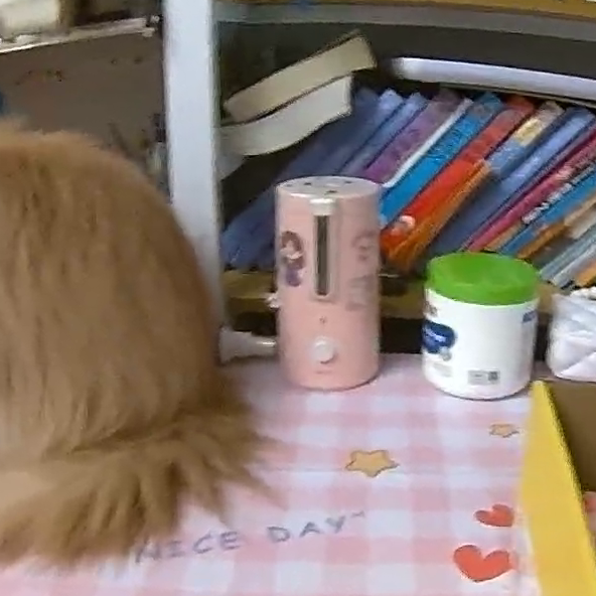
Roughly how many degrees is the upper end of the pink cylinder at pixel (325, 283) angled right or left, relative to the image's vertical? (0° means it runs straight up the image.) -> left by 3°
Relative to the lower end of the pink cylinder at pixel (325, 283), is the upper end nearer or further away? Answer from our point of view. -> nearer
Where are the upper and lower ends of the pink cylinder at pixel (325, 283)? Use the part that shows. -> (320, 176) and (332, 390)
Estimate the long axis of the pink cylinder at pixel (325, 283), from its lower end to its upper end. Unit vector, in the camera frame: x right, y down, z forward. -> (-0.07, -0.94, -0.34)
